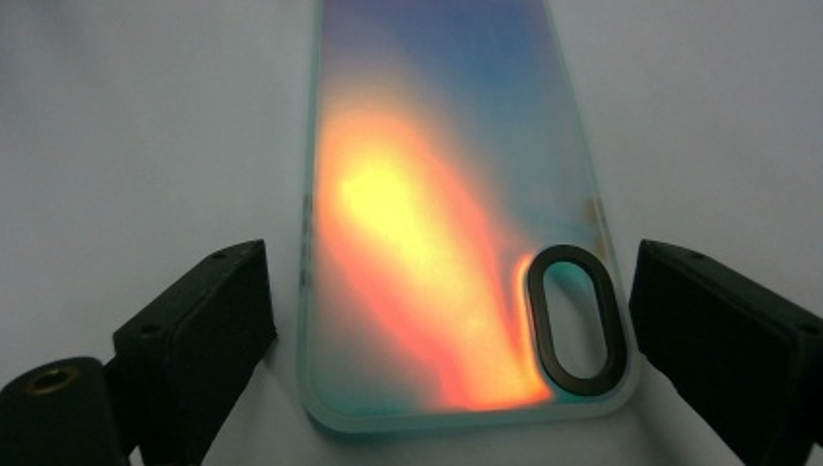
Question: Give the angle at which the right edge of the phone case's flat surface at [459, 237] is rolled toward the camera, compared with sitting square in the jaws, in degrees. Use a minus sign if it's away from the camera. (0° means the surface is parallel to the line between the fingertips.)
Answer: 0

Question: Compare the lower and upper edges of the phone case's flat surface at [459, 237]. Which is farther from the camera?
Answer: upper

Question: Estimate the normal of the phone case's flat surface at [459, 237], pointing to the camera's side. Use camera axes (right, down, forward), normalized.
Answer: [0.02, -0.40, -0.92]

